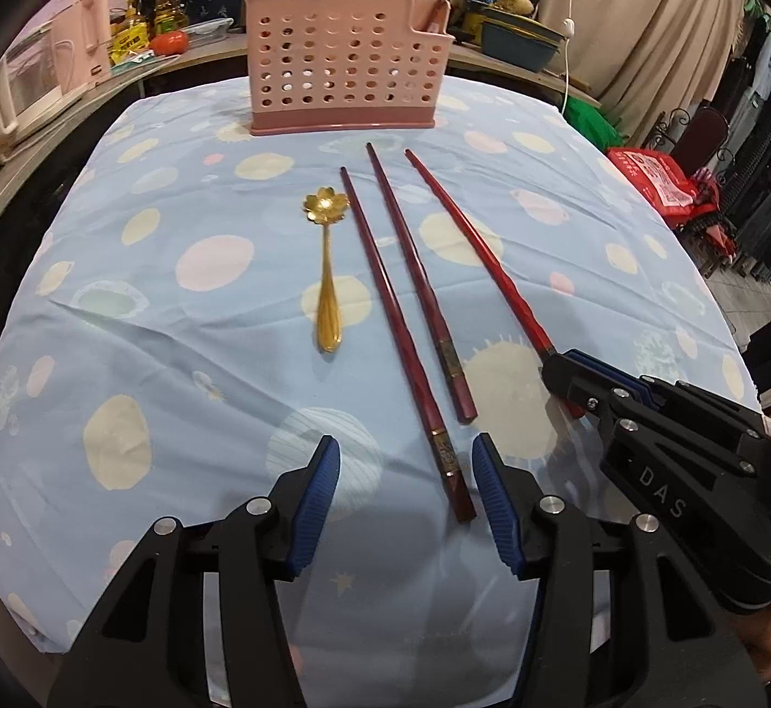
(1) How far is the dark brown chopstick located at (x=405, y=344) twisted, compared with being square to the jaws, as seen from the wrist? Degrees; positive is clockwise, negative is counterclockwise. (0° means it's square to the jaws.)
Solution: -23
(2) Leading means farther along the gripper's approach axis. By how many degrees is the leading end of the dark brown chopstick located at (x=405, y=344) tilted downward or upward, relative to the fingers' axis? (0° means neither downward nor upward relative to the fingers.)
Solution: 48° up
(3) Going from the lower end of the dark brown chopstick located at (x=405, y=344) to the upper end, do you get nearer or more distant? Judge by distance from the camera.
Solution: More distant
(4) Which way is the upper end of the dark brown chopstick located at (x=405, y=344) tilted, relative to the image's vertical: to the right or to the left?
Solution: Left
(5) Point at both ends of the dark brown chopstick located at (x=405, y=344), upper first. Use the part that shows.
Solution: (x=342, y=167) and (x=467, y=521)
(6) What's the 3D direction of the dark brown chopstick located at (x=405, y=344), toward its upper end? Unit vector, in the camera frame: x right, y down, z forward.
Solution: x=-0.27, y=-0.86, z=0.44
